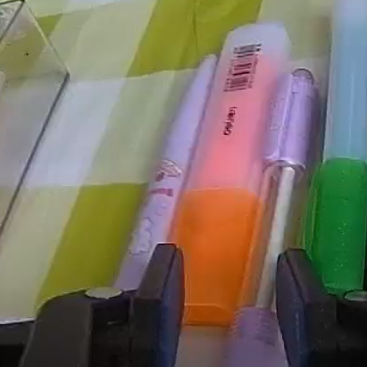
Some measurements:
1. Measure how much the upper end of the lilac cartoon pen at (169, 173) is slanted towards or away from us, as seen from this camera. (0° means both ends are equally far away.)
away from us by 38°
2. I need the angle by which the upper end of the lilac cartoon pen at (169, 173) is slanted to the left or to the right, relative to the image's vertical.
to the right by 19°
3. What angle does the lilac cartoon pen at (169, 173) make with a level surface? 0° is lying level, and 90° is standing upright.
3°
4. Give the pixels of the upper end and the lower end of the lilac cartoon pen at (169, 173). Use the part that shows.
(211, 55) and (128, 291)
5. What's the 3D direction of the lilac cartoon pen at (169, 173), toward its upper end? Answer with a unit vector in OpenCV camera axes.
x=0.26, y=-0.77, z=0.58
